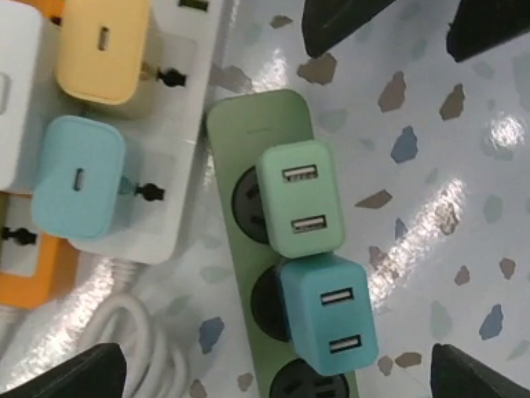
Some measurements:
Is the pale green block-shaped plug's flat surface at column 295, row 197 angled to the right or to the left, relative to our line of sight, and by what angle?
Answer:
10 deg right
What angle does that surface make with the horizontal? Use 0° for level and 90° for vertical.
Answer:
7 deg
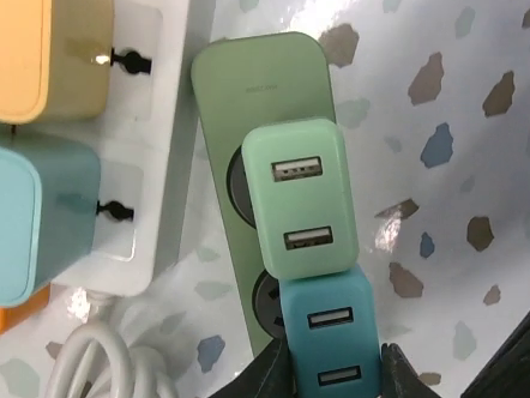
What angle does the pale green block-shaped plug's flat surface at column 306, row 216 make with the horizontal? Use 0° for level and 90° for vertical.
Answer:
4 deg
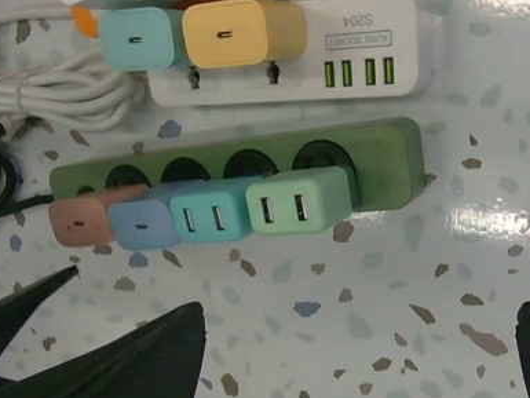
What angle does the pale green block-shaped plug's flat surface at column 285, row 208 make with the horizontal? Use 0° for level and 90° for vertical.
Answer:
6 deg
